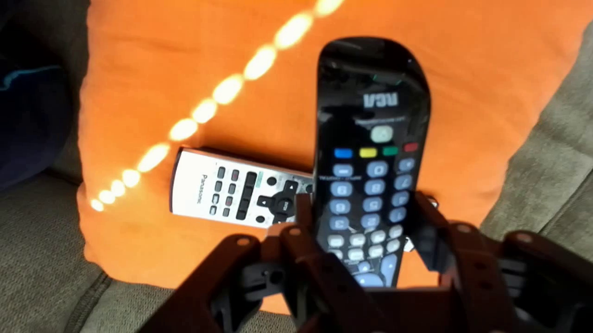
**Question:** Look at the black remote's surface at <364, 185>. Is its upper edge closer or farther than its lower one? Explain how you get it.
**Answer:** Normal (right, down, forward): (0.11, 0.41, -0.91)
Result: closer

